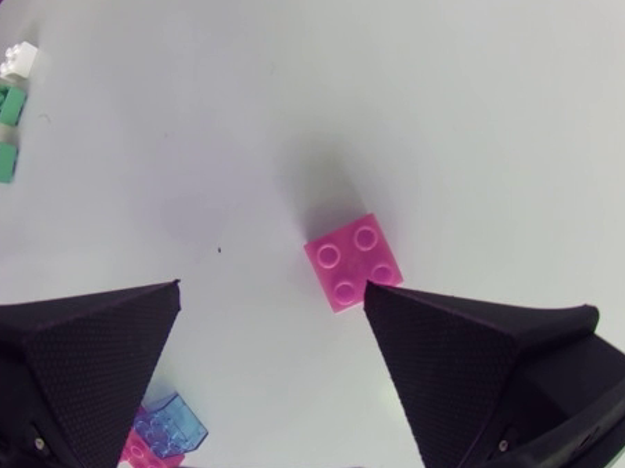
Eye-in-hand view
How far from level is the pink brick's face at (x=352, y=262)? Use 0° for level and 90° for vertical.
8 degrees.

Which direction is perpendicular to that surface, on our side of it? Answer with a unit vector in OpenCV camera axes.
[-0.08, -0.13, -0.99]

